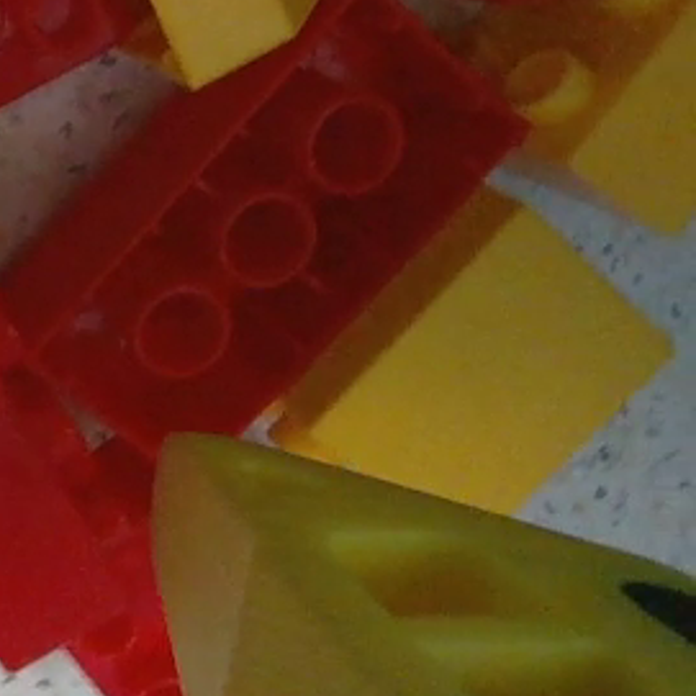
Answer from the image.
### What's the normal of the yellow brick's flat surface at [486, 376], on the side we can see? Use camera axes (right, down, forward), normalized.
[0.47, 0.42, -0.78]

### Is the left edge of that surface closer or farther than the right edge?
Closer

